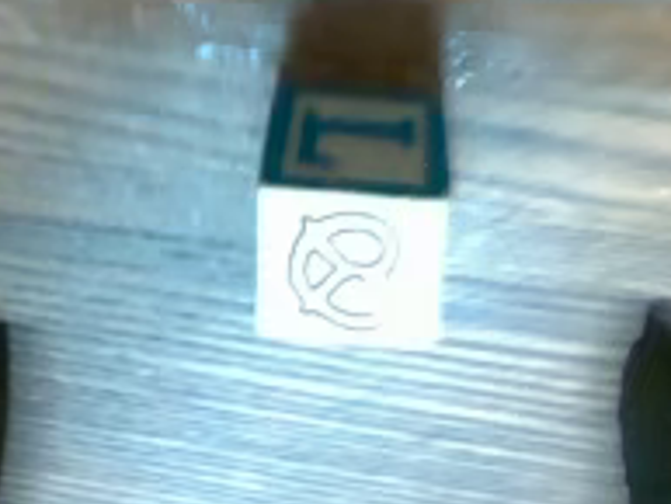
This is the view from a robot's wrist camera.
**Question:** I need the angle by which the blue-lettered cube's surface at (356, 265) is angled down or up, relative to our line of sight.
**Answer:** 37° down

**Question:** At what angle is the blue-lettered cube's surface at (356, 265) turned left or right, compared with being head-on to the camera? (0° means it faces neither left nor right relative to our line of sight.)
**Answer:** 1° right

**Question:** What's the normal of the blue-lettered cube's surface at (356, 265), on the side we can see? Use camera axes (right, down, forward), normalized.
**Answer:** x=0.00, y=0.60, z=-0.80

